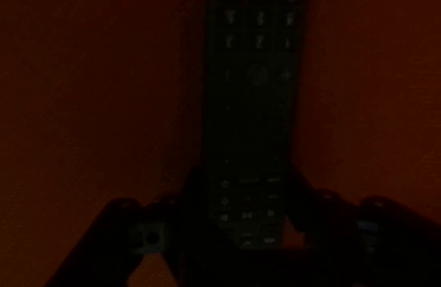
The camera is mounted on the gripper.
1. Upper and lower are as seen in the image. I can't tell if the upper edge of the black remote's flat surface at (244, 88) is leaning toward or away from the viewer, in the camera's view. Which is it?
toward
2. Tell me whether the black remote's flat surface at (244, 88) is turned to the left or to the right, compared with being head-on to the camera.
right
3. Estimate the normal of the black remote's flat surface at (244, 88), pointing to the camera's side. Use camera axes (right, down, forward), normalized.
[0.24, 0.31, -0.92]
